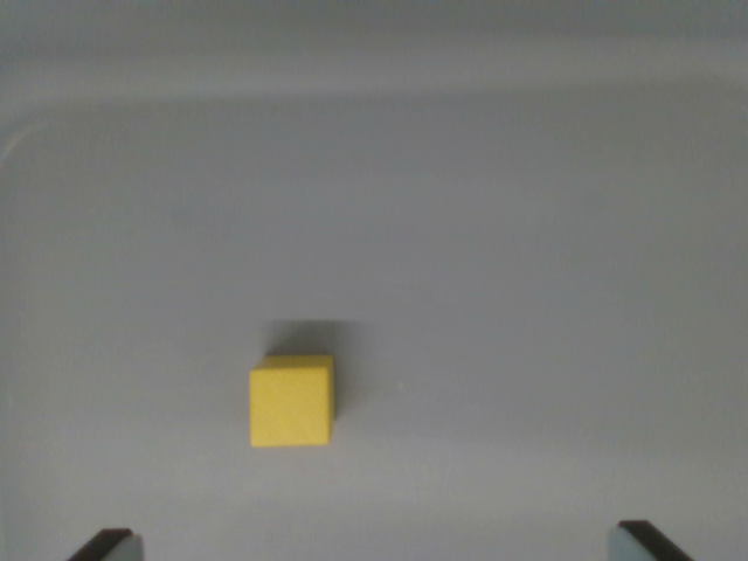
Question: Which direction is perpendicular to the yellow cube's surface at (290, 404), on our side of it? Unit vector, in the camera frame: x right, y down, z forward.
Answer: x=0.04, y=0.02, z=-1.00

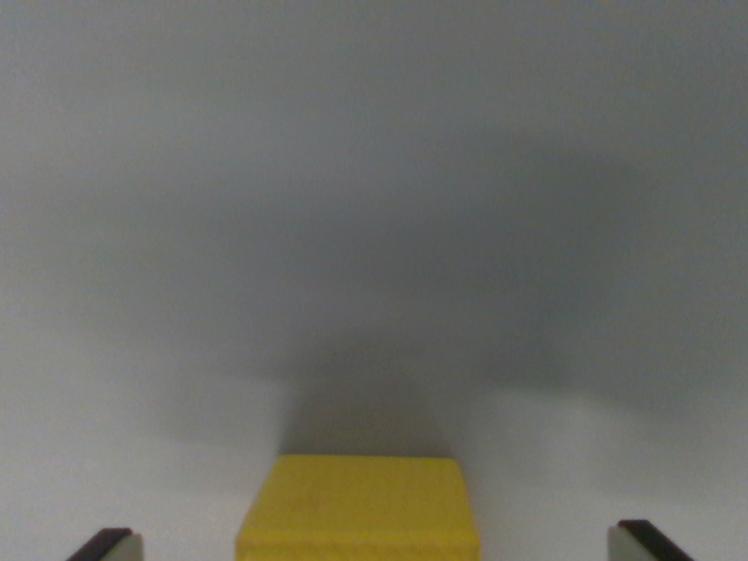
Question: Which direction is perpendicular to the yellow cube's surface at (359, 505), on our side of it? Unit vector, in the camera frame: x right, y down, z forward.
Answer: x=0.04, y=-1.00, z=-0.09

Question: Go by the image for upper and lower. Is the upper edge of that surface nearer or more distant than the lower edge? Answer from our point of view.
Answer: more distant

